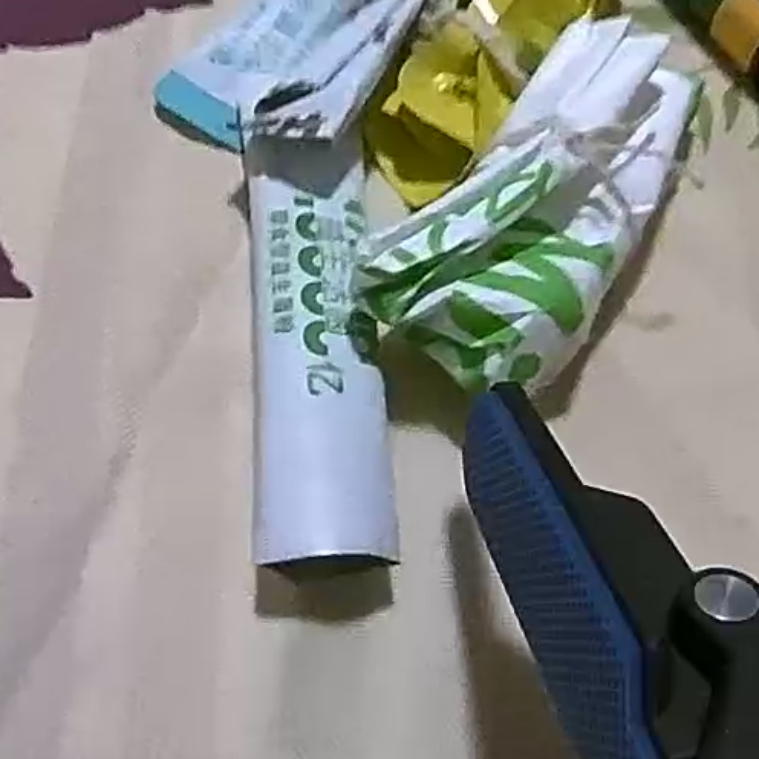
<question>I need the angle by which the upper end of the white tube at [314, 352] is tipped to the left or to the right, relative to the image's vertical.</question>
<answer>3° left</answer>
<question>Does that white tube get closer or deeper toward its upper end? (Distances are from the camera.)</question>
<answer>deeper</answer>
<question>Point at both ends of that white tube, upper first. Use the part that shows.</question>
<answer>[300, 130] and [322, 573]</answer>
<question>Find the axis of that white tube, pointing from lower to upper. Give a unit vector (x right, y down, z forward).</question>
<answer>[-0.09, -0.86, 0.51]</answer>
